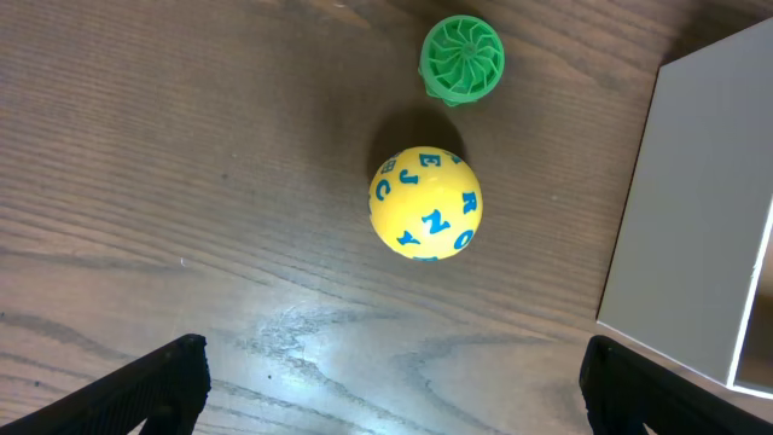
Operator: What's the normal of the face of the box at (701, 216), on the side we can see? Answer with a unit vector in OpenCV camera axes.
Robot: x=-0.97, y=-0.23, z=-0.04
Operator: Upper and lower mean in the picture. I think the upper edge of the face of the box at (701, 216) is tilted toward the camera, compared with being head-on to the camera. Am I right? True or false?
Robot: False
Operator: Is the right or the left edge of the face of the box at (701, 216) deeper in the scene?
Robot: The left edge
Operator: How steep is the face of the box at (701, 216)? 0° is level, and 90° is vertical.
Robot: 88 deg
